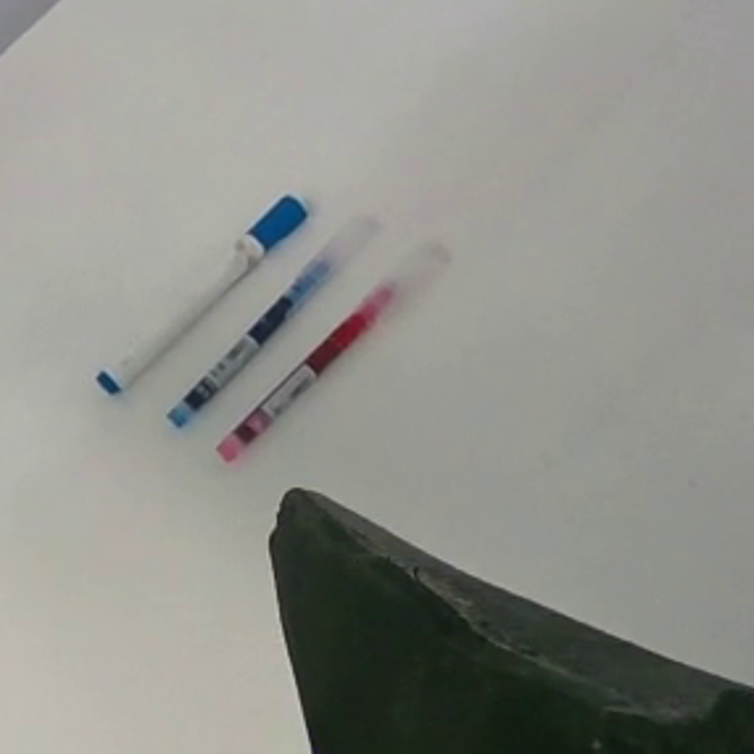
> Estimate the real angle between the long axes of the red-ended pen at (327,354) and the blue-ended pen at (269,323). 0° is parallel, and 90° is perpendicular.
3 deg
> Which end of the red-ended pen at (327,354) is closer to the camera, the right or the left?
The left end
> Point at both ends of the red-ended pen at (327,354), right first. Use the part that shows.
(440,245) and (221,456)
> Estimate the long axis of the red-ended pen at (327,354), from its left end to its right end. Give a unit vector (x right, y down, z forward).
x=0.65, y=-0.67, z=0.36
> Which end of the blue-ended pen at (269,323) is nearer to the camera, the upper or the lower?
The lower end
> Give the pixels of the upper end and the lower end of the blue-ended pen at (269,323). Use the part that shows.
(371,216) and (173,424)
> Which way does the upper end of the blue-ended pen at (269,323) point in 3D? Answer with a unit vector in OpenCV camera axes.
x=0.60, y=-0.70, z=0.39
